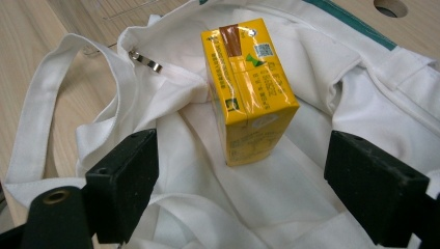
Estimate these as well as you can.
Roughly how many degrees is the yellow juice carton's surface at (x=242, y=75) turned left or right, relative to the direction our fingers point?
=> left by 4°
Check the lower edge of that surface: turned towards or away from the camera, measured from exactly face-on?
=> towards the camera
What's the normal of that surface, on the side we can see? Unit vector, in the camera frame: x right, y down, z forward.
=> x=-0.05, y=-0.35, z=-0.94
